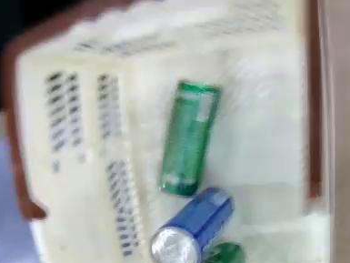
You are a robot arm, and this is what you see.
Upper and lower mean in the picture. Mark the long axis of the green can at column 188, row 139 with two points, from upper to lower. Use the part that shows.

column 199, row 83 and column 178, row 195

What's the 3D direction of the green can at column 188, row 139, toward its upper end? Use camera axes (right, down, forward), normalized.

(0.16, -0.97, -0.19)

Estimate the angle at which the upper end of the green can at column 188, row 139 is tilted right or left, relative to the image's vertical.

11 deg right

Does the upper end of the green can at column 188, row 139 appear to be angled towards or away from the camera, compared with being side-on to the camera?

Towards

